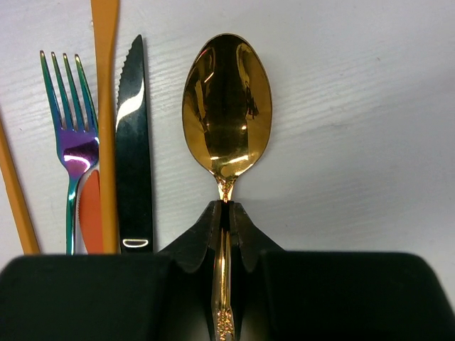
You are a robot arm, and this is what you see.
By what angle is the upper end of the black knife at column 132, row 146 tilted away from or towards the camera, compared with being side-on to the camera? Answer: towards by 6°
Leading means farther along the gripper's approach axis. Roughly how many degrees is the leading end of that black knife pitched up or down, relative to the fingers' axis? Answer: up by 50°
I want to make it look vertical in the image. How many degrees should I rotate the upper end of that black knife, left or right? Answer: turn it right by 1°
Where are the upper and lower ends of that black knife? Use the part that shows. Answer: column 131, row 34 and column 134, row 253
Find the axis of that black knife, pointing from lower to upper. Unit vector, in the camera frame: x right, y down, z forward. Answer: [0.04, -0.99, -0.16]
